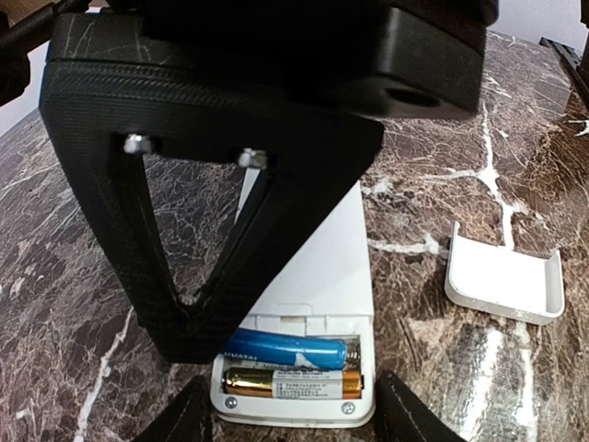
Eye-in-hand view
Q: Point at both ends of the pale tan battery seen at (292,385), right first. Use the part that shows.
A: (362,384) and (223,380)
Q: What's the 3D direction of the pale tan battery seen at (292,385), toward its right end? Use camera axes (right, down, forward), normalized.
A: x=0.99, y=-0.04, z=-0.11
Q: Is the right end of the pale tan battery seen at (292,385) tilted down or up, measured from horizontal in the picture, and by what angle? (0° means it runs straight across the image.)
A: Down by 1°
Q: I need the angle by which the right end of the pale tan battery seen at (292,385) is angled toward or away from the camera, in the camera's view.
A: Toward by 7°
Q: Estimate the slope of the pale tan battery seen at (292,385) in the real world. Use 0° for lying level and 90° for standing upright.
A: 0°
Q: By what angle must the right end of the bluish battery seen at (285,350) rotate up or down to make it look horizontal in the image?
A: Turn it up by 9°
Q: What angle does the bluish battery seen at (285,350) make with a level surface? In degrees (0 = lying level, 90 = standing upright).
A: 5°
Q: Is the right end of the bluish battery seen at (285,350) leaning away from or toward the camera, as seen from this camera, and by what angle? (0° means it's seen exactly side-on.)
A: Toward by 5°
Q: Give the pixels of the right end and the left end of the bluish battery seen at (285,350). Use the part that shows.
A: (346,358) and (225,339)
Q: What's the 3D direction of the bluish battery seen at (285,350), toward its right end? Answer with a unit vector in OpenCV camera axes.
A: x=0.99, y=0.11, z=-0.11
